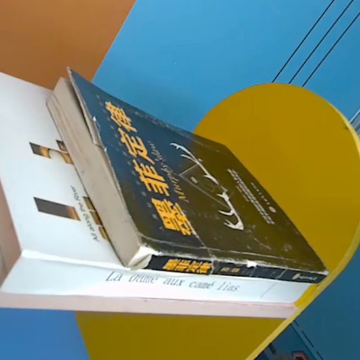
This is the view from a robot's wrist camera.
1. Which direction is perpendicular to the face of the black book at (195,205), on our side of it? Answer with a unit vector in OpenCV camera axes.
(0.62, -0.70, -0.36)
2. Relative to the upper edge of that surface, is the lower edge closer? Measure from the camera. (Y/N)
Y
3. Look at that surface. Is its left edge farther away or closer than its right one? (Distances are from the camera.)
closer
